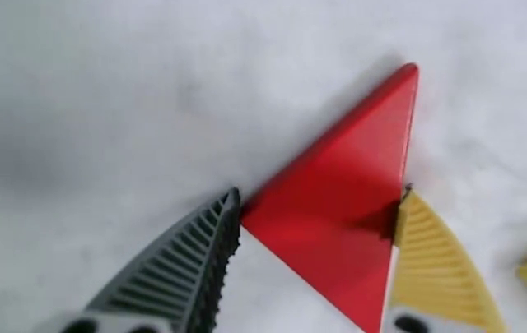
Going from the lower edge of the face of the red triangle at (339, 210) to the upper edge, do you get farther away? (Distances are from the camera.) no
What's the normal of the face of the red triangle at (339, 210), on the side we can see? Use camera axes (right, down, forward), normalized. (-0.03, 0.43, -0.90)
